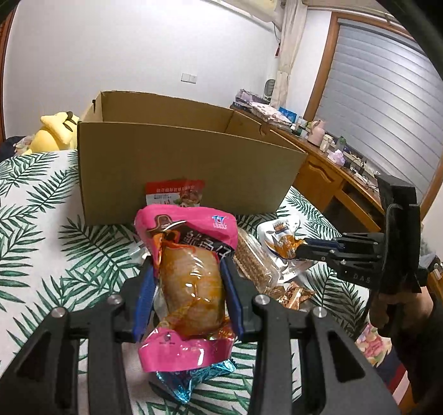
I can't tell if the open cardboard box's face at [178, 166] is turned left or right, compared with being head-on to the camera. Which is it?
right
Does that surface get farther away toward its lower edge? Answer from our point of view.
yes
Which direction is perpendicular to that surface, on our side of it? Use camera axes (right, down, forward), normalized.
[0.43, 0.68, -0.60]
